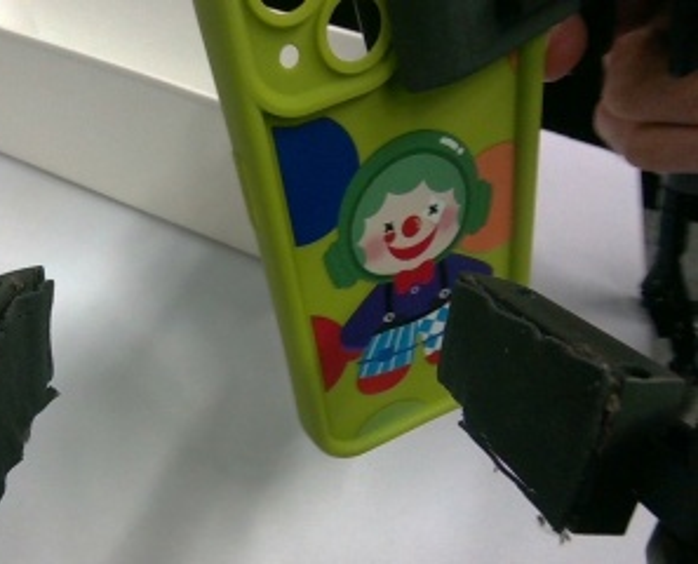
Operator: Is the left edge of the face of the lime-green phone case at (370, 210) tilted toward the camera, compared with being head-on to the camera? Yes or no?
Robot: Yes.
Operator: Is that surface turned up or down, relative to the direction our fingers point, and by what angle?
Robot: Down by 11°.
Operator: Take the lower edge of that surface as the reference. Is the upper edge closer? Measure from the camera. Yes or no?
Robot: Yes.
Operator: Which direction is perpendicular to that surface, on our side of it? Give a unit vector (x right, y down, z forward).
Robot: x=0.53, y=0.46, z=-0.72
